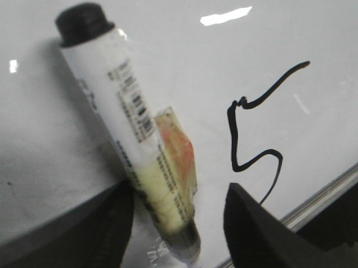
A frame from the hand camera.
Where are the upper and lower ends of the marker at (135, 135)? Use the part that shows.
(71, 7) and (197, 260)
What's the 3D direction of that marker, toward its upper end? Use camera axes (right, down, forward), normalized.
(-0.31, -0.79, -0.53)
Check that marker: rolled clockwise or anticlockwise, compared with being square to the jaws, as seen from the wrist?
Anticlockwise
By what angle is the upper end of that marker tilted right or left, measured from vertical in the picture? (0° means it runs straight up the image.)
26° left
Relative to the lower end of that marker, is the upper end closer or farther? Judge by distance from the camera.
Closer
